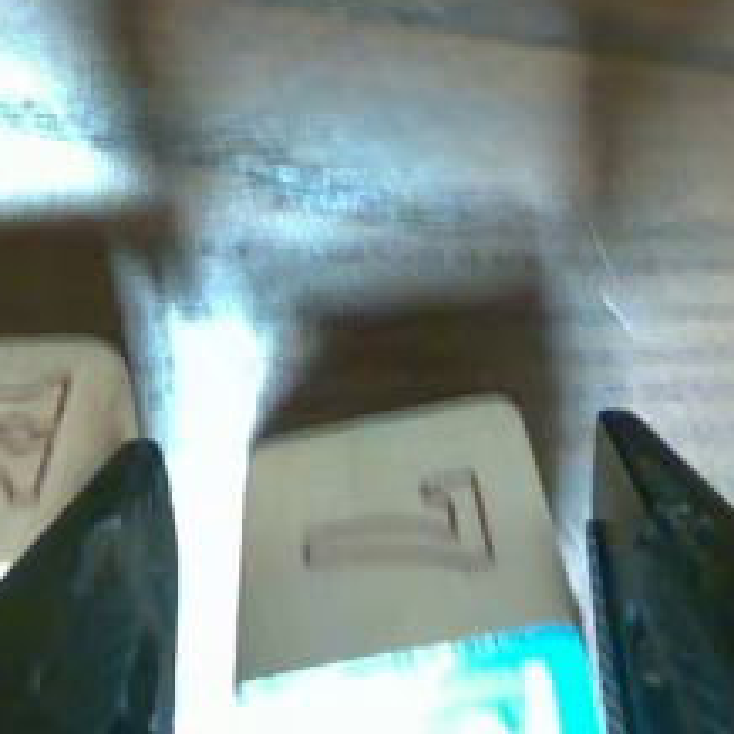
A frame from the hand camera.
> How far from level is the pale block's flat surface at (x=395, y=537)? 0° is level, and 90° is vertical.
89 degrees.
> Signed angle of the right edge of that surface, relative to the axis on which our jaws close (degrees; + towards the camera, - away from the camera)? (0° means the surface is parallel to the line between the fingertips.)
9
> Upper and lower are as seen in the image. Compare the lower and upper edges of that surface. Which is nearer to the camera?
Lower.
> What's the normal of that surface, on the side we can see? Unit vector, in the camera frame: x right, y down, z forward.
[-0.15, -0.81, -0.57]
